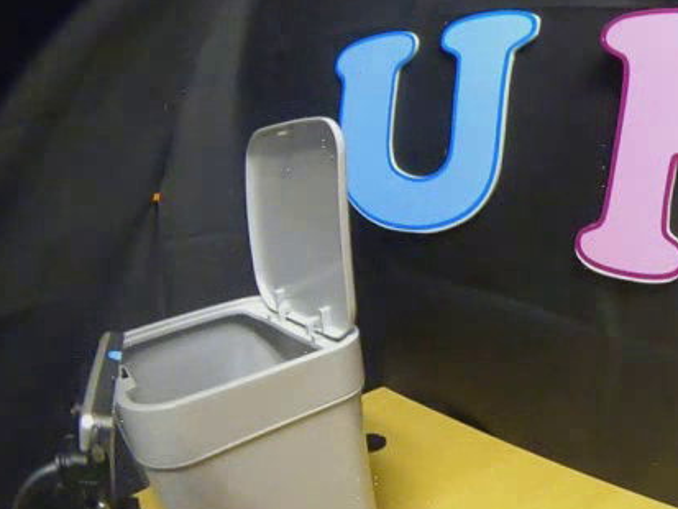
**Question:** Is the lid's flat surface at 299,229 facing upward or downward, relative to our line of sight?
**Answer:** Down.

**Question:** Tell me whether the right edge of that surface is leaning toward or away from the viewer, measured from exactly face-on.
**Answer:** Toward.

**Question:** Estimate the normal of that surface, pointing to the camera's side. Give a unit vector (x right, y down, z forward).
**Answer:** [-0.84, 0.20, -0.50]

